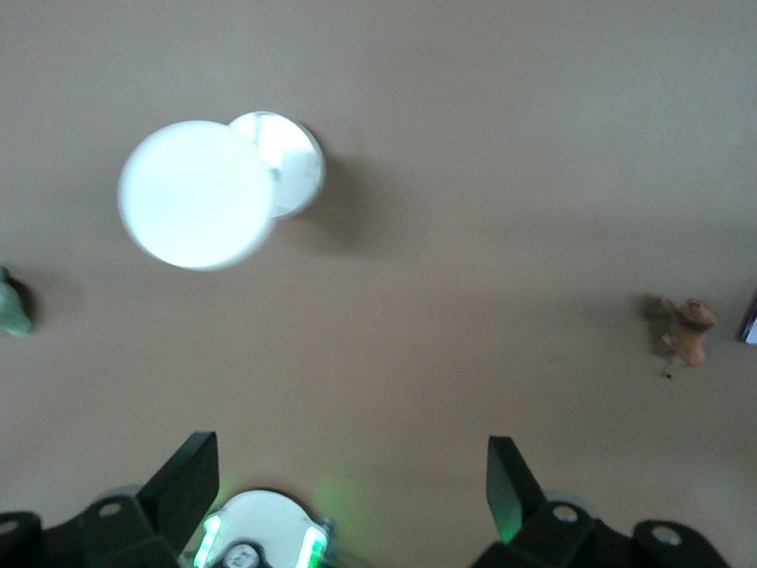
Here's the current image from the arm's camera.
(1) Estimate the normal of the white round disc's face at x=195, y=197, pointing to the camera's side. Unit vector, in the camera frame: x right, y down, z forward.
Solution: x=0.00, y=0.02, z=-1.00
